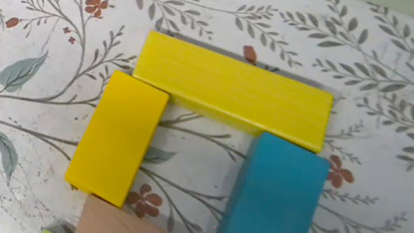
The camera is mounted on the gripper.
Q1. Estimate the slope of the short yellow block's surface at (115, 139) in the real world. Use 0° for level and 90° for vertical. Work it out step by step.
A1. Normal (right, down, forward): [0.25, -0.30, -0.92]
Up: [0.26, -0.30, -0.92]
Result: 1 deg

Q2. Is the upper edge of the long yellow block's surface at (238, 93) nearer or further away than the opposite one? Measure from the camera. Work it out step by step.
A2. Normal (right, down, forward): [0.26, -0.30, -0.92]
Result: further away

